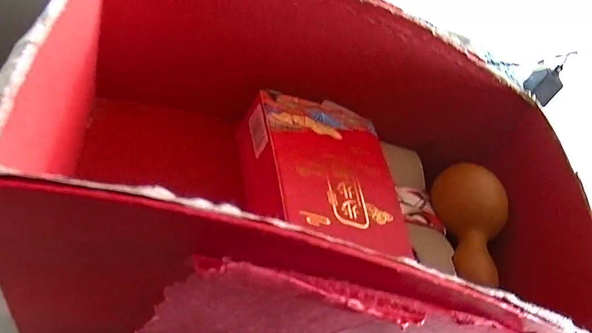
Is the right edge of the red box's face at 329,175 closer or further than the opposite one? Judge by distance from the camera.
further
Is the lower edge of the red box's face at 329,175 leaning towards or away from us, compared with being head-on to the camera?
towards
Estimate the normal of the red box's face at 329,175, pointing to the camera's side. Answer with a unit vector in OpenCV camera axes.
[0.41, -0.65, -0.64]
